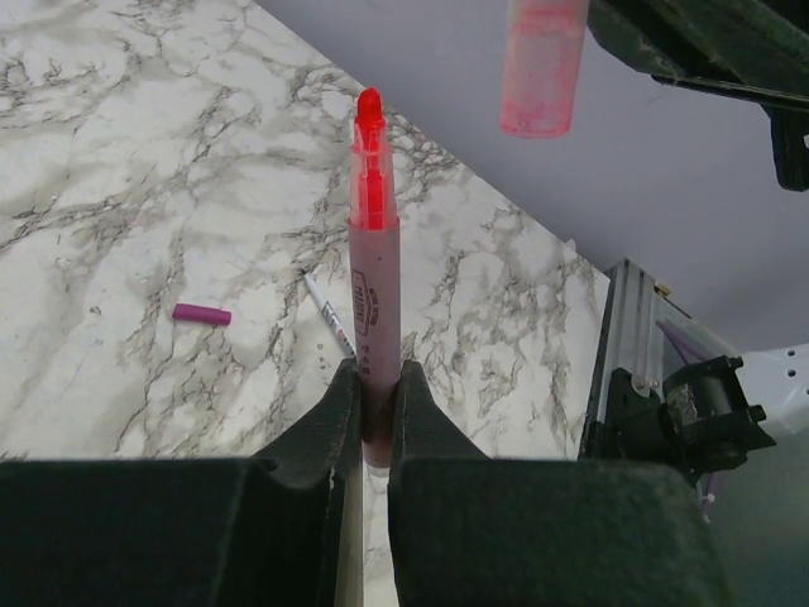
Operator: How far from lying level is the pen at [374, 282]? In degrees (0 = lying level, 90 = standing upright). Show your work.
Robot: Ends: lower [381, 467]; upper [368, 89]
Axis, upper to lower (right, down, forward): x=0.00, y=0.86, z=0.51
Up: x=0.45, y=-0.51, z=-0.73
Result: 54°
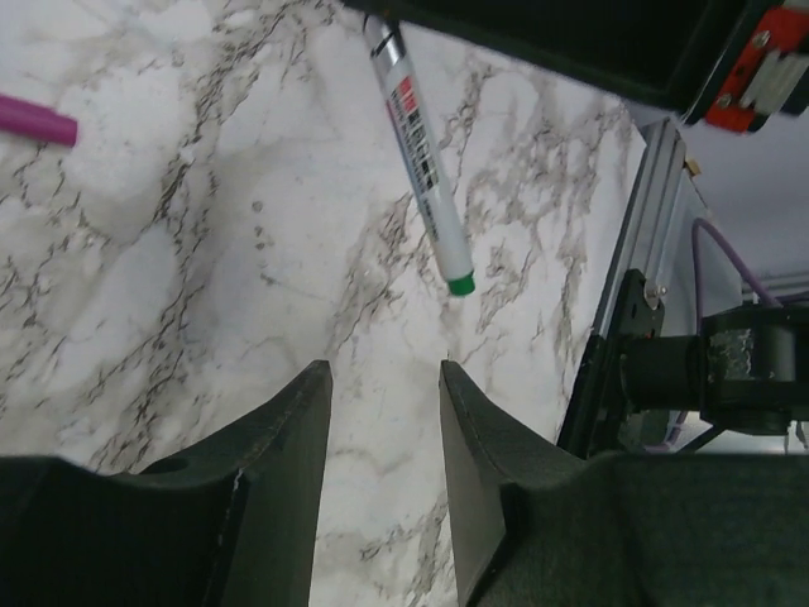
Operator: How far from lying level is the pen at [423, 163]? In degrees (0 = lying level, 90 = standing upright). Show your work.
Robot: Ends: lower [466, 295]; upper [373, 13]
Axis, upper to lower (right, down, forward): x=0.33, y=0.83, z=0.45
Up: x=0.63, y=-0.11, z=-0.77
Result: 13°
